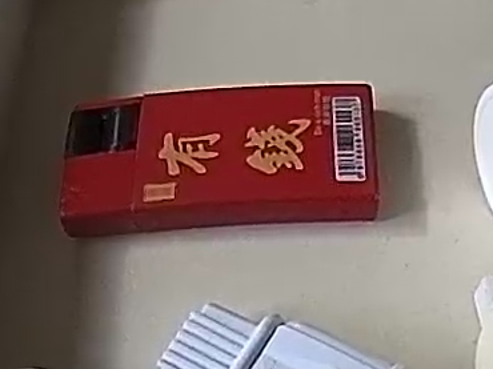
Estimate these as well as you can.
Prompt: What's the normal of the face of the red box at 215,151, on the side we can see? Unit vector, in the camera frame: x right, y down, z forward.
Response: [-0.07, -0.54, -0.84]

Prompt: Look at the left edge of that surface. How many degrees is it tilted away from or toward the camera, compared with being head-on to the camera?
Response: 8° away

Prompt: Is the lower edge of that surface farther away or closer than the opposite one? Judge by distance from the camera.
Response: closer

